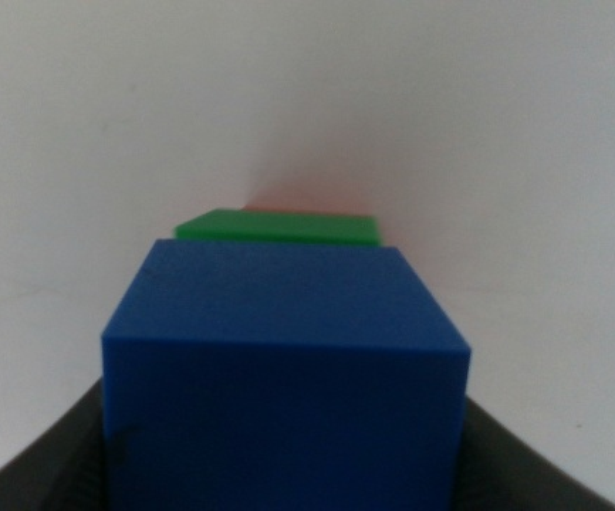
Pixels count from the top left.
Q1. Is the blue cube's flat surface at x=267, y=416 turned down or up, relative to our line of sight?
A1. Down.

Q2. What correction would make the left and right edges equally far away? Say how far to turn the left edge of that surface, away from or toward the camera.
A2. Turn it 3 degrees away from the camera.

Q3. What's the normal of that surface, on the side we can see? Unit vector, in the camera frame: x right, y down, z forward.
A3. (0.11, 0.16, -0.98)

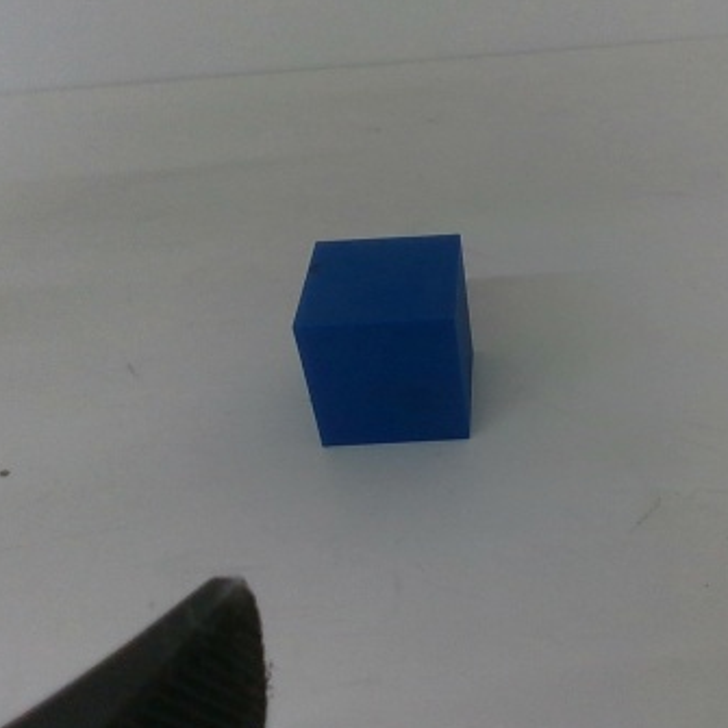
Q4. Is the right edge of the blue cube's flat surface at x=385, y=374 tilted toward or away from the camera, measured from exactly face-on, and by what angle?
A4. 4 degrees toward.

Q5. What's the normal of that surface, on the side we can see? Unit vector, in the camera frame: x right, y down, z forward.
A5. (-0.06, 0.65, -0.76)

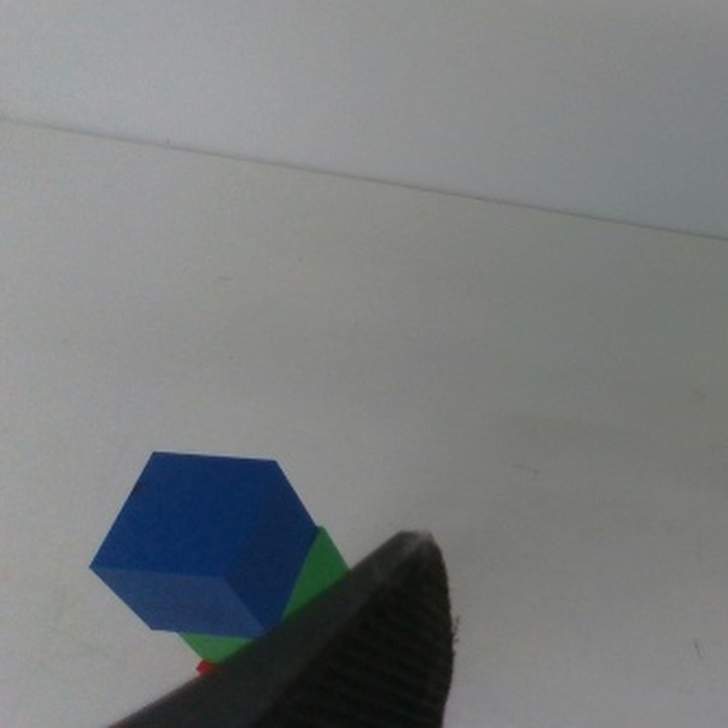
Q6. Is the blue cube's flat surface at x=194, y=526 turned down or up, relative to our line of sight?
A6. Up.

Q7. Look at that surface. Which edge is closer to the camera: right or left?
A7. Right.

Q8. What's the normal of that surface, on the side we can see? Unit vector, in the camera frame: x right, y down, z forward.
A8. (-0.27, -0.59, -0.76)

